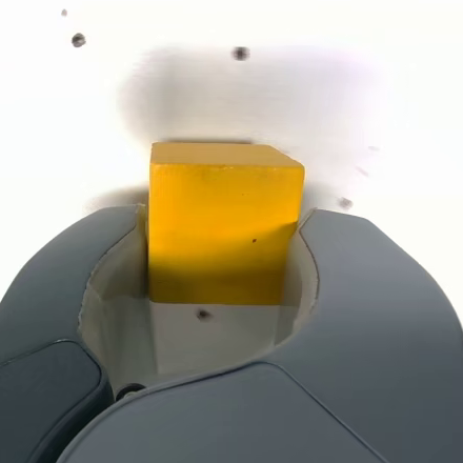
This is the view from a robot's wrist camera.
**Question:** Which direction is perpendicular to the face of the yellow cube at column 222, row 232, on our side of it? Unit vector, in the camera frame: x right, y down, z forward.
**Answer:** (0.11, 0.29, -0.95)

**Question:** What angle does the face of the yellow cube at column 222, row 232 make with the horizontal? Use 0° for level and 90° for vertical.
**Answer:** 7°

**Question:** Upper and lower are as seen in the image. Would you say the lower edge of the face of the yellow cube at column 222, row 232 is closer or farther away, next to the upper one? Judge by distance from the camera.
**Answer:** farther away

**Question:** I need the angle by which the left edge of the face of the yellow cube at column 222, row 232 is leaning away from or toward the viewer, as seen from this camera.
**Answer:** toward the viewer by 6°

